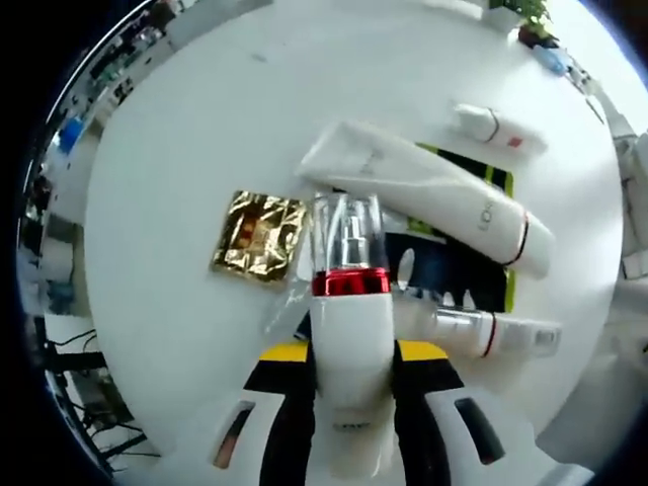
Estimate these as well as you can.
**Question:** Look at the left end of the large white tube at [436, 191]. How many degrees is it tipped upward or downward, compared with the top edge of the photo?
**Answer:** Up by 29 degrees.

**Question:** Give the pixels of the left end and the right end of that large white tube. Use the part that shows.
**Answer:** [309, 135] and [548, 270]

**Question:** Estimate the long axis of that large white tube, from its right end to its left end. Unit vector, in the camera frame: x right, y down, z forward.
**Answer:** [-0.80, -0.50, 0.35]

